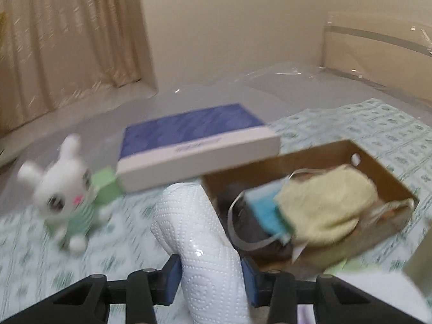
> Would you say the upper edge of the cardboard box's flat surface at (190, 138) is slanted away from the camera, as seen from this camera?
Yep
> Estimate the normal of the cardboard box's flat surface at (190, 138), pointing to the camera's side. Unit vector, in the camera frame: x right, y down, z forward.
(-0.11, -0.84, -0.52)
